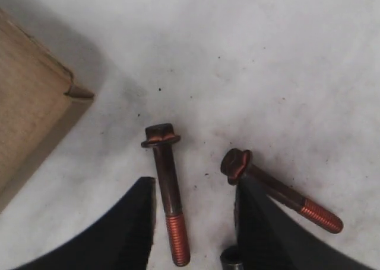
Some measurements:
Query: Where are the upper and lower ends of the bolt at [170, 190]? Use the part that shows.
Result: [159, 124] and [182, 266]
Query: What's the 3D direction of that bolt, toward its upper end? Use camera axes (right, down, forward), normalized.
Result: x=-0.15, y=-0.97, z=-0.17
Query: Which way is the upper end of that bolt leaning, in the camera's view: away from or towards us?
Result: Towards us.
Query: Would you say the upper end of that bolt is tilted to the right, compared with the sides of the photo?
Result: No.
